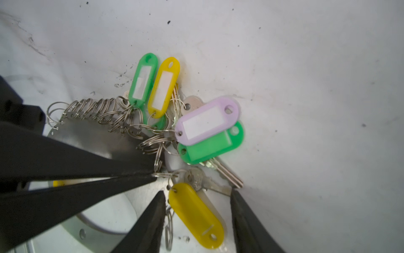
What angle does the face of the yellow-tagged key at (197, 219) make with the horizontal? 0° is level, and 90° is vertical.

4°.

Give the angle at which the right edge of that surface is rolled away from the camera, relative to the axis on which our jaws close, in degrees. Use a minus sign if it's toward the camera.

-16

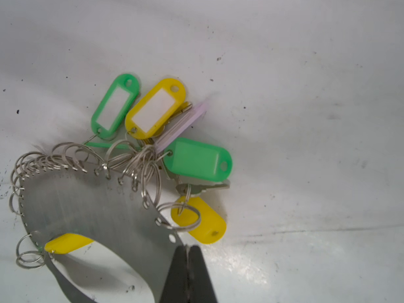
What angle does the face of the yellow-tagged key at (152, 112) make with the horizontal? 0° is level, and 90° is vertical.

15°.

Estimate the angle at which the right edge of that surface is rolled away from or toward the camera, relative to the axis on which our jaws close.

3° toward.

